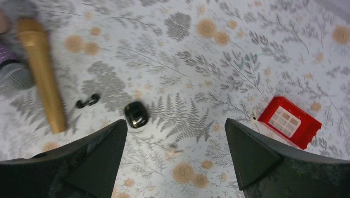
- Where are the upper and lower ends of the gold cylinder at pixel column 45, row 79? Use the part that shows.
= column 28, row 19 and column 60, row 132
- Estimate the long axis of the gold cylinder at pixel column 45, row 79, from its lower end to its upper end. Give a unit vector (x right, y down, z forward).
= [-0.23, -0.97, -0.06]
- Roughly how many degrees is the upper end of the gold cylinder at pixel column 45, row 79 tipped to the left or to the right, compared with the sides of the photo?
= To the left by 16 deg
